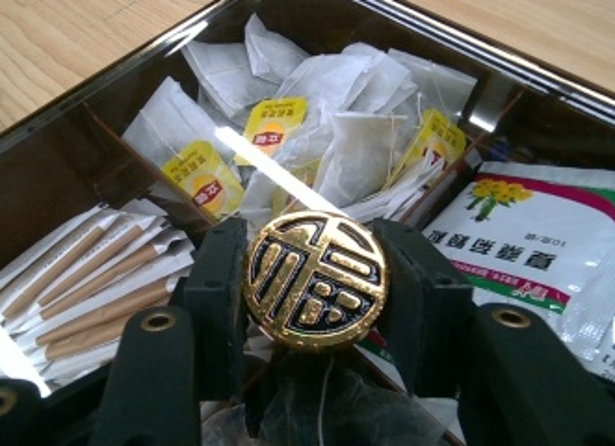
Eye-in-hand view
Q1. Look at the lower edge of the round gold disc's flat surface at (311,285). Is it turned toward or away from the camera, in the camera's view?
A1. toward

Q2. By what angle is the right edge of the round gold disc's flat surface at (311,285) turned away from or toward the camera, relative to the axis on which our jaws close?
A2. 7° toward

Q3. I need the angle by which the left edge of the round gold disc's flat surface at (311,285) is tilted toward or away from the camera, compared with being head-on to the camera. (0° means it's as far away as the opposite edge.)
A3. 2° away

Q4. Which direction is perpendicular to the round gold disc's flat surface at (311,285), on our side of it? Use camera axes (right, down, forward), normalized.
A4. x=-0.05, y=-0.47, z=-0.88

